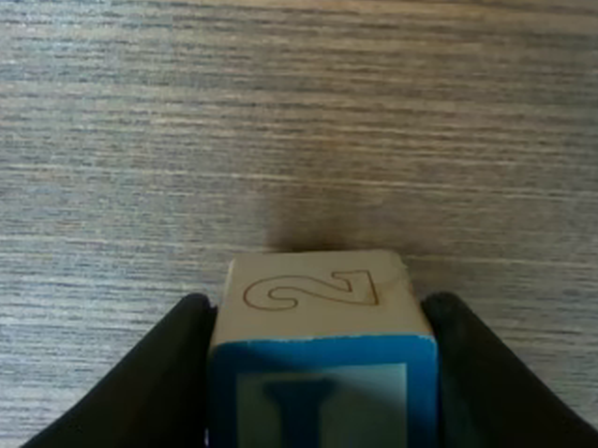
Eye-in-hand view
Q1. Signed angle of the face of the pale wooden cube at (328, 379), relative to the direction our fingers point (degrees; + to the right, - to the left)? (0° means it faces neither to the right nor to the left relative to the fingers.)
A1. 3

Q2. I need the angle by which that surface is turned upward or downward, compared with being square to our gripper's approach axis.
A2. 20 degrees upward.

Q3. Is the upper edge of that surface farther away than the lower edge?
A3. No.

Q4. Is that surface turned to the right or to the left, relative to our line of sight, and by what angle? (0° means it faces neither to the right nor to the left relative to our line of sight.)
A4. 4 degrees to the right.

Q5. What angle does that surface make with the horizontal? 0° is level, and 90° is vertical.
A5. 7 degrees.

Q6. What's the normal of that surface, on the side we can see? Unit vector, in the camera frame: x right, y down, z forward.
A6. (0.02, 0.28, -0.96)

